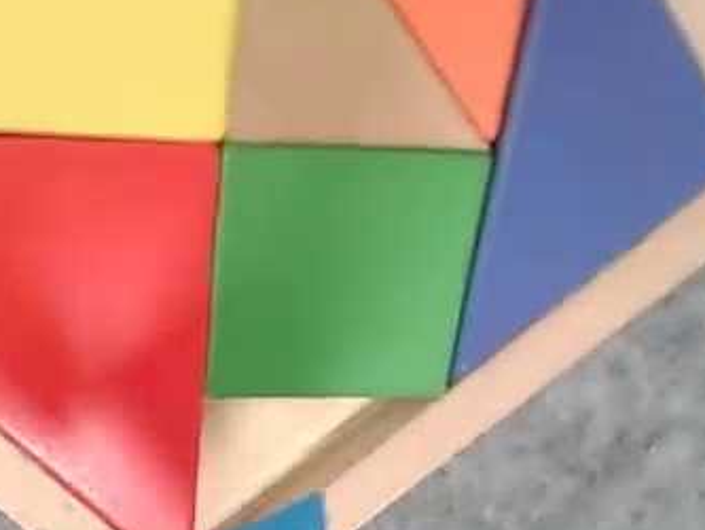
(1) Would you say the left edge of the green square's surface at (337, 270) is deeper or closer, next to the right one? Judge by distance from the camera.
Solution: Closer.
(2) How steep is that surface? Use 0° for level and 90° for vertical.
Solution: 1 degree.
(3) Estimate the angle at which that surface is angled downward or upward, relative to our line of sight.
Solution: 18 degrees down.
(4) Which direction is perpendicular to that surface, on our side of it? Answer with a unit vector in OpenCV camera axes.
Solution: (0.23, 0.30, -0.93)
